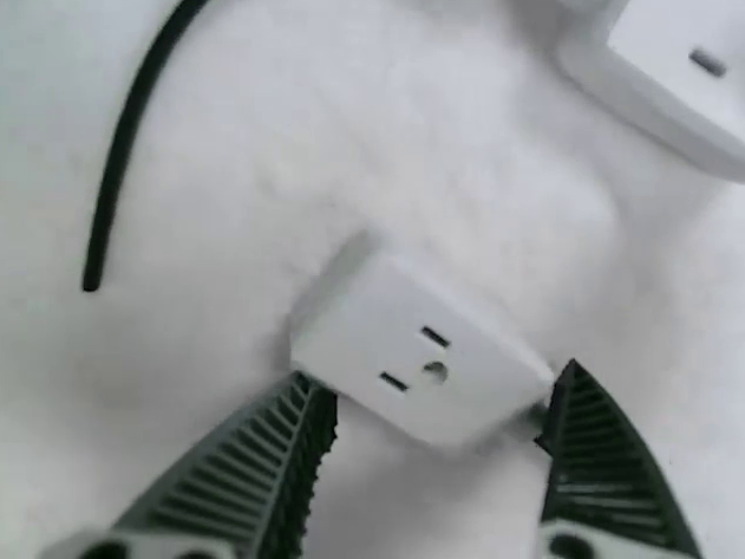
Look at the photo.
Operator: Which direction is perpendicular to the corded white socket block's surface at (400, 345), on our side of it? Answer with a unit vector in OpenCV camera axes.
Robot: [0.00, 0.46, -0.89]
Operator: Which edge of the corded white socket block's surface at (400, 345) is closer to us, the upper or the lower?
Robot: the upper edge
